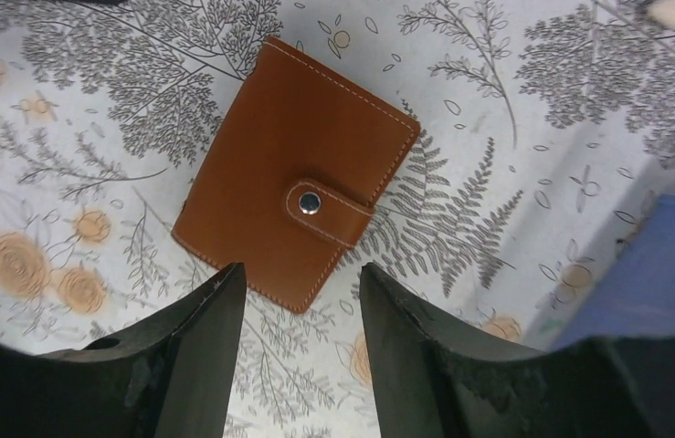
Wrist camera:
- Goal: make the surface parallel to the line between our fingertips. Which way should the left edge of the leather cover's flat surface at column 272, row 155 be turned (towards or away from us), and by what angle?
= turn it 5 degrees towards us
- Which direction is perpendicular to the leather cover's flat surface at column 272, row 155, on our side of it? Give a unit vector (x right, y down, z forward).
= x=-0.01, y=0.20, z=-0.98
